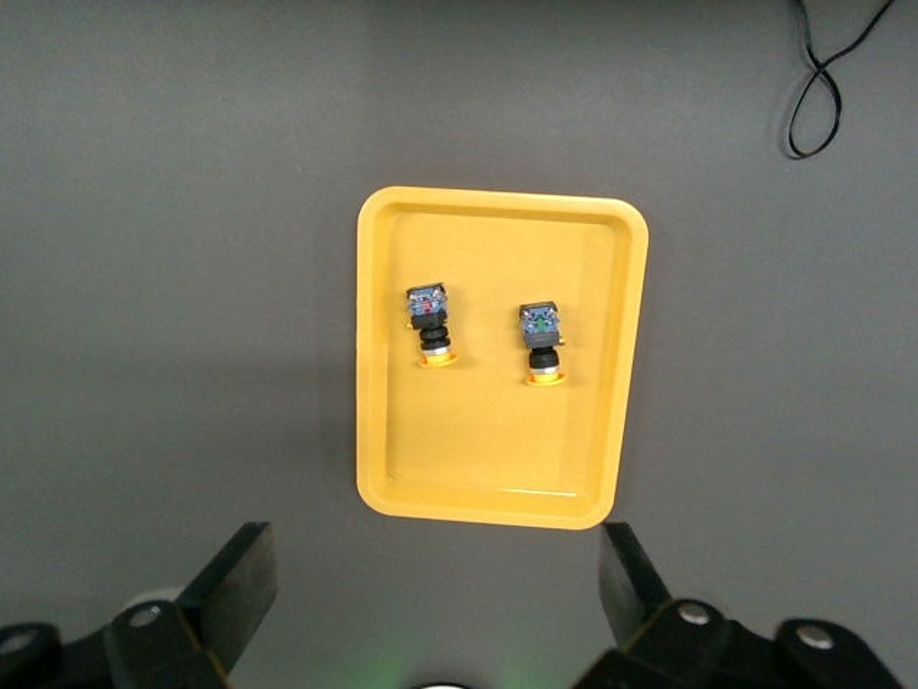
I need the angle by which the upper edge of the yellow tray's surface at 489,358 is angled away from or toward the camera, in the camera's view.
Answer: 16° toward the camera
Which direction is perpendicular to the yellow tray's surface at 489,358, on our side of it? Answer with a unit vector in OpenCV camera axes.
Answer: (-0.07, 0.25, -0.97)
